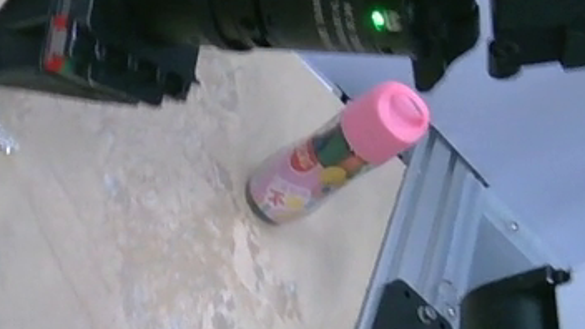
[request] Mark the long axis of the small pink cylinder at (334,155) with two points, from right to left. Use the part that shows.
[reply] (422,98) and (252,208)
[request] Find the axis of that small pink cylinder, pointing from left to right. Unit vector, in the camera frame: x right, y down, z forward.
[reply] (0.68, -0.46, -0.57)
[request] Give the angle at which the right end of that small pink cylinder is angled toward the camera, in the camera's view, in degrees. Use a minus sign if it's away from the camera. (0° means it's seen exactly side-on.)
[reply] 33
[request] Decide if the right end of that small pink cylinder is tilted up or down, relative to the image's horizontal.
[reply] up
